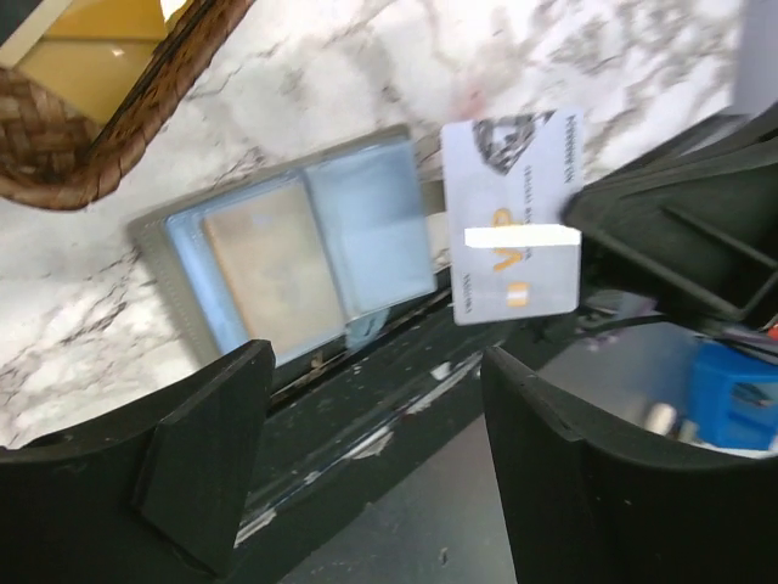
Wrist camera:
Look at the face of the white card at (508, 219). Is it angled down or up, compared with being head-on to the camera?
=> Down
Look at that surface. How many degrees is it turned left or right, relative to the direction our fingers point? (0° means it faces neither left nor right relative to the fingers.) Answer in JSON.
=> {"direction": "left", "degrees": 1}
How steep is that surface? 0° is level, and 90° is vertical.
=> 38°
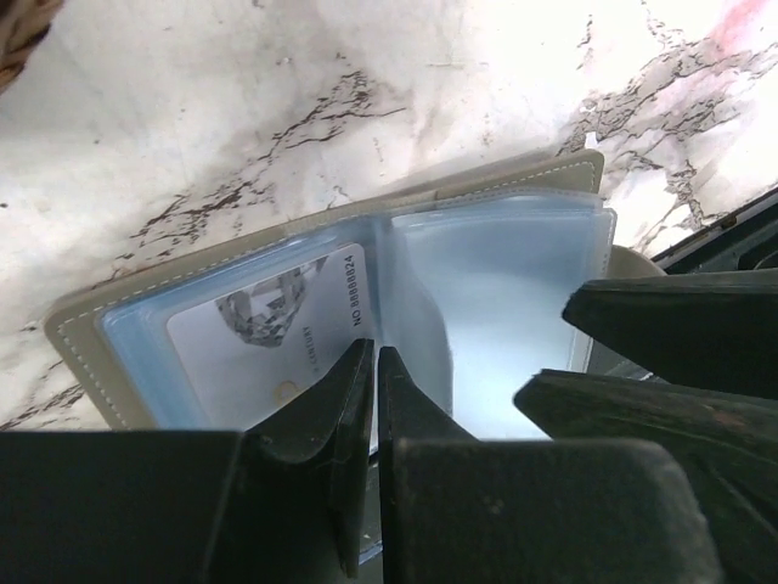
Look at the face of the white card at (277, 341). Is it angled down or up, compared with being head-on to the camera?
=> Down
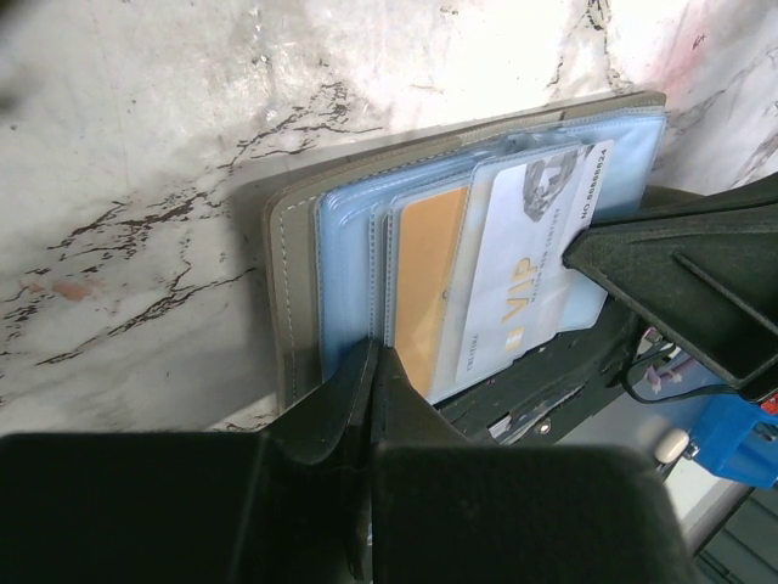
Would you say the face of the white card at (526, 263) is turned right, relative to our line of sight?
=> Yes
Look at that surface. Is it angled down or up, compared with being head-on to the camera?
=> Down
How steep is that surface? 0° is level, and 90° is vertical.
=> 2°
